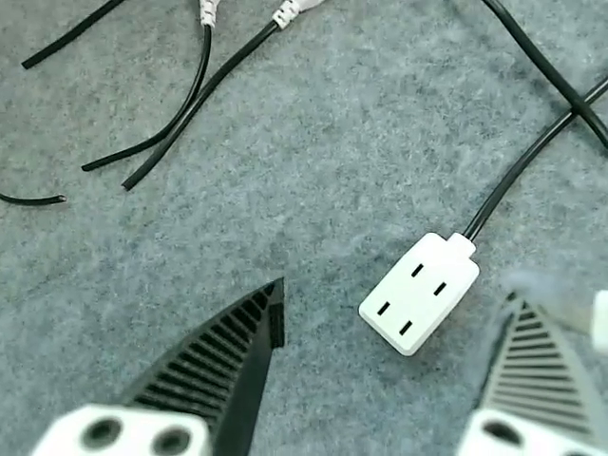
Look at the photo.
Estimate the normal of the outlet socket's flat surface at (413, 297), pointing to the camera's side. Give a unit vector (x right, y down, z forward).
[-0.27, -0.27, -0.92]
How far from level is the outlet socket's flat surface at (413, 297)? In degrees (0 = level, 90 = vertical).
2 degrees
